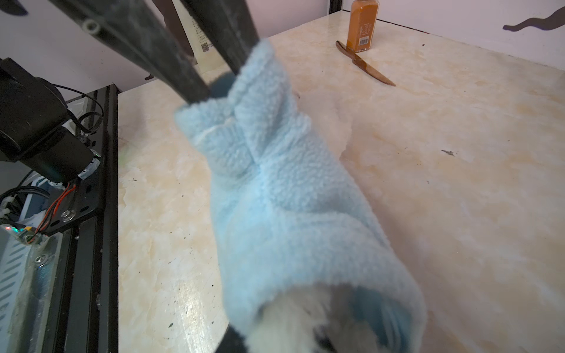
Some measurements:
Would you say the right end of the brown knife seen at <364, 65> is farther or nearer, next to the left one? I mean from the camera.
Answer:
nearer
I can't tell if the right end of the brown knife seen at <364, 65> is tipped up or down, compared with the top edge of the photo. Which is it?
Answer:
down
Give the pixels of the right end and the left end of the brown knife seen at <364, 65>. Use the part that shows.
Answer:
<393, 87> and <335, 42>
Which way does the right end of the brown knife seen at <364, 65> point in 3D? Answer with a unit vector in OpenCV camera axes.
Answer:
[0.32, 0.75, -0.58]
